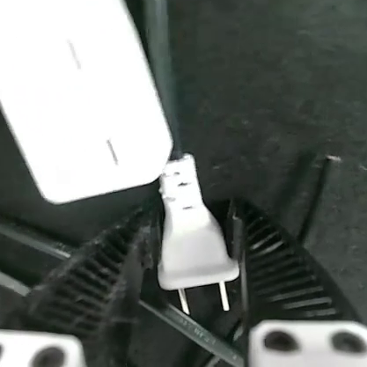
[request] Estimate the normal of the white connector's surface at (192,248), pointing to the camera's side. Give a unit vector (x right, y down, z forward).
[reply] x=-0.05, y=0.11, z=-0.99
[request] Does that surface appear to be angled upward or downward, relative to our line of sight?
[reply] downward
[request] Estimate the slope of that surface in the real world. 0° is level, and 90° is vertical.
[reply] 26°
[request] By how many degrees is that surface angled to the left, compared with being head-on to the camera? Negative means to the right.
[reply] 2
